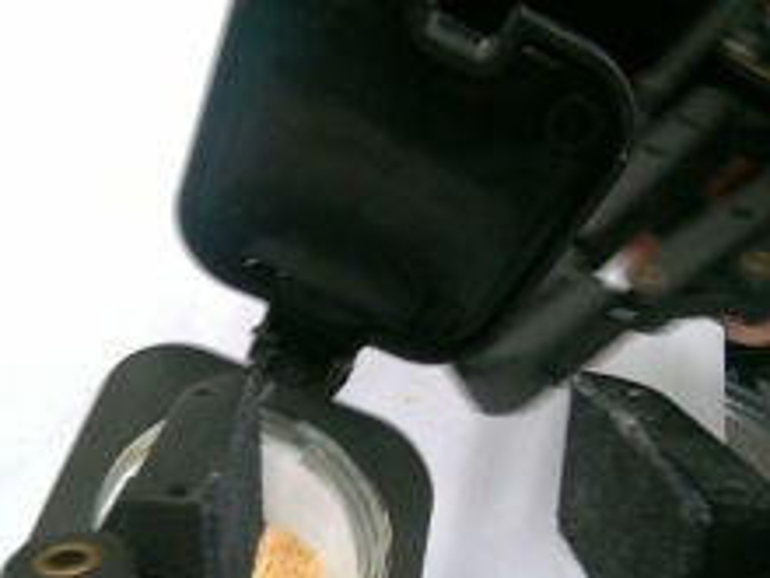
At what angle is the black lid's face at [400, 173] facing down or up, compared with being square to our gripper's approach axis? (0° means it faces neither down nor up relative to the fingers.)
23 deg down

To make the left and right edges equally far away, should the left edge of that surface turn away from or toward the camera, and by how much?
Turn it 8 deg toward the camera

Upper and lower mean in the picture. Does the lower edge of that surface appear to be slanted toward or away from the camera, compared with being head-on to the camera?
Away

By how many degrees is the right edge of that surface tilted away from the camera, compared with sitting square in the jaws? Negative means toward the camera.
-11

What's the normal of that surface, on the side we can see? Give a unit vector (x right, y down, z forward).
[-0.14, 0.52, -0.84]

